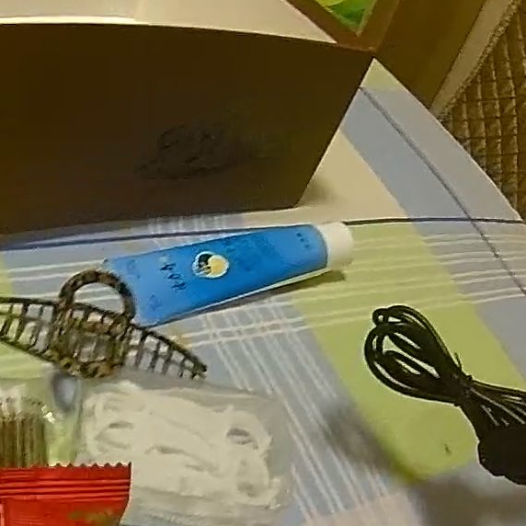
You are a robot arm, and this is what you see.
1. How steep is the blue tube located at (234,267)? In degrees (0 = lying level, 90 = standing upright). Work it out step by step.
Ends: right (352,235); left (116,301)
Axis, left to right (right, down, forward): (0.85, -0.24, 0.47)
Up: (0.39, -0.70, -0.60)
Result: 12 degrees.
